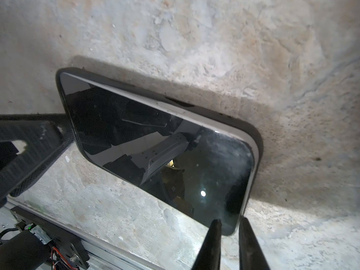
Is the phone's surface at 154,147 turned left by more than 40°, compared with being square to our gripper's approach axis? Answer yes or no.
No
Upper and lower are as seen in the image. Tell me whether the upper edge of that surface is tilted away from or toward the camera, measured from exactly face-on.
Toward the camera
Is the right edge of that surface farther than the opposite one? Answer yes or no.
No
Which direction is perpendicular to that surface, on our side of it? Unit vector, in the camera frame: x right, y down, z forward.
(-0.58, 0.41, -0.71)
